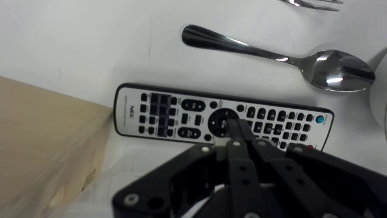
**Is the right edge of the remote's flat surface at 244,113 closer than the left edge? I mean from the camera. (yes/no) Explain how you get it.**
Normal (right, down, forward): (0.09, 0.35, -0.93)
Result: No

